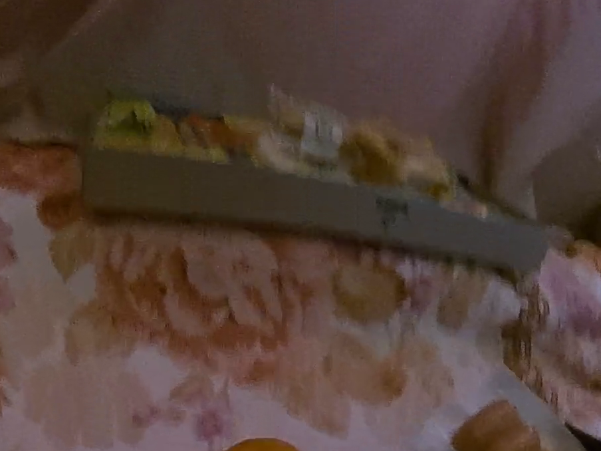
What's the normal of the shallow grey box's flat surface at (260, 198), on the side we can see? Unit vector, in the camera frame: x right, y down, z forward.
[0.25, 0.48, -0.84]
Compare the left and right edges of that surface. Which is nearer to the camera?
The left edge
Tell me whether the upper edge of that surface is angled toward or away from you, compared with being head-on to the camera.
Toward me
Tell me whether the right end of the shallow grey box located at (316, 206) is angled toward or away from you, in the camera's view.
Away from me
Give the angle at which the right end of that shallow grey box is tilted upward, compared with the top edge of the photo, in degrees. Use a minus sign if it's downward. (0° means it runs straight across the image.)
-9
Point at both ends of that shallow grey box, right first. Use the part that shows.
(546, 255) and (81, 182)
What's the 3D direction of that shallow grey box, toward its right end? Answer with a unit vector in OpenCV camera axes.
[0.93, 0.12, 0.35]
